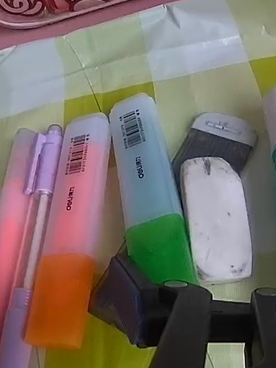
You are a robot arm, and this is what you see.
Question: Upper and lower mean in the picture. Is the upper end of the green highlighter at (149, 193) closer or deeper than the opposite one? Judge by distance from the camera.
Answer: deeper

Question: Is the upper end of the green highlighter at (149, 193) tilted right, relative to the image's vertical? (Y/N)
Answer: N

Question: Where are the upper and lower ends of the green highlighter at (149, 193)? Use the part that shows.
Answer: (130, 96) and (164, 290)

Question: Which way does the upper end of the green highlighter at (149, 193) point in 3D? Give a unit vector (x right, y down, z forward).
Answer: [-0.13, -0.78, 0.61]

